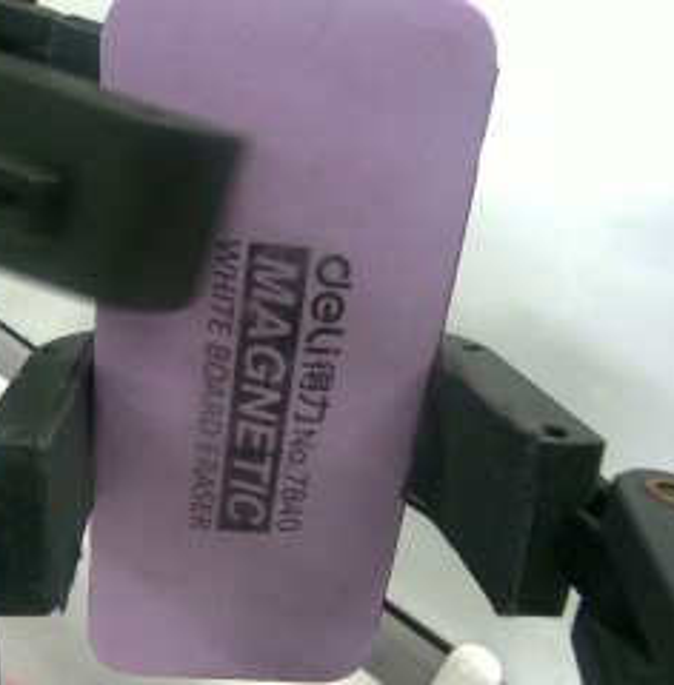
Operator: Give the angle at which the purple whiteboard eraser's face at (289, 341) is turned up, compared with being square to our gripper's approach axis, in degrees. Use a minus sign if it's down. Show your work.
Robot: Normal (right, down, forward): [0.25, 0.33, -0.91]
Fingers: [-0.21, -0.31, 0.93]
Result: -1
